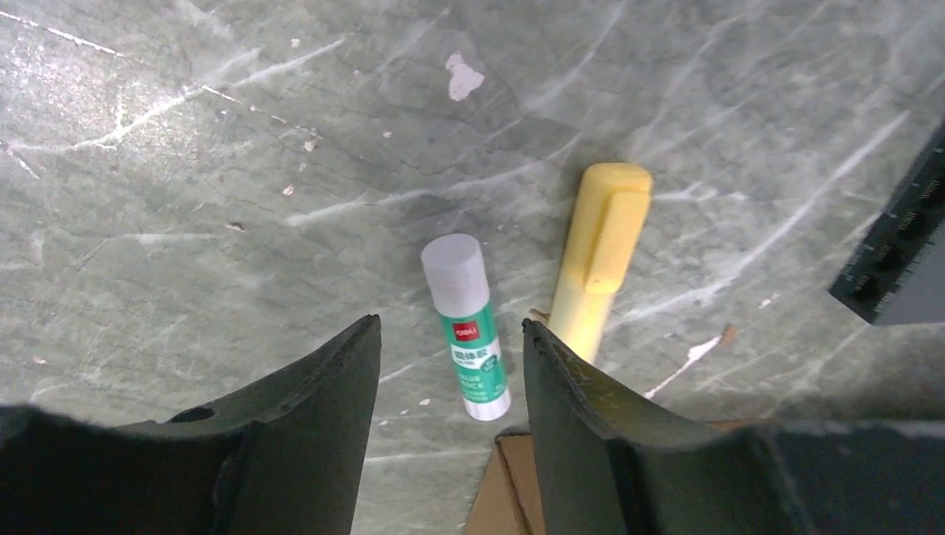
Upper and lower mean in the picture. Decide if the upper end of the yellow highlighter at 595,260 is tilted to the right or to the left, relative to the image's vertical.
Right
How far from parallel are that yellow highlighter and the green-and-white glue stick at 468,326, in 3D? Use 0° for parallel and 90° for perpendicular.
16 degrees
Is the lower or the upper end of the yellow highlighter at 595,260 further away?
Lower
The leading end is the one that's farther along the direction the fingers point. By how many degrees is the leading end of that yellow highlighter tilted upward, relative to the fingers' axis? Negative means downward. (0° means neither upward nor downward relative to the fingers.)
75
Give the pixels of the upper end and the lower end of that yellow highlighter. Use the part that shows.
625,163 and 566,355
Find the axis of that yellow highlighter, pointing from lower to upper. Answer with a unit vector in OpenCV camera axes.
(0.11, -0.81, -0.57)
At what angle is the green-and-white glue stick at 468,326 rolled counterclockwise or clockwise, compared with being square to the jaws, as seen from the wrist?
CCW by 11 degrees
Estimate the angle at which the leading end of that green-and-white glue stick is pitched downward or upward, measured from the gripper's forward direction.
Up by 74 degrees
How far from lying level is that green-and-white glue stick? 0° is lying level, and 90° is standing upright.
2 degrees
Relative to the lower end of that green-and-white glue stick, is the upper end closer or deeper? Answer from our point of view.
Closer
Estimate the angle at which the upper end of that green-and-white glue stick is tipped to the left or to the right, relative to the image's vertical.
Left by 13 degrees
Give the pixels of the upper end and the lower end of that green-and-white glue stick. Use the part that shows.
447,235 and 491,420
